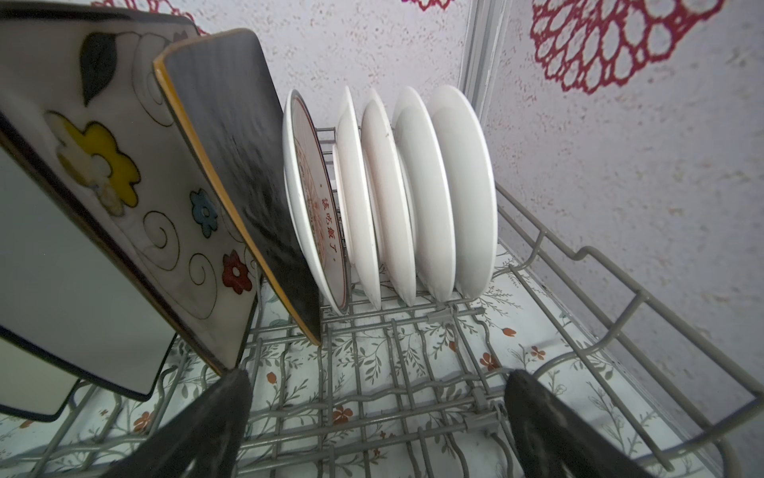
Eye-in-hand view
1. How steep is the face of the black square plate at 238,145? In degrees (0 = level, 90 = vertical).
79°
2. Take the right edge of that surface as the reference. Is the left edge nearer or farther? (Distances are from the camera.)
Nearer
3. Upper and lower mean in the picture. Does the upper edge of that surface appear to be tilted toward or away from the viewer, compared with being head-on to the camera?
Away from the viewer
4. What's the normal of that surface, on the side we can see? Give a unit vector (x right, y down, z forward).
(0.97, -0.24, 0.04)
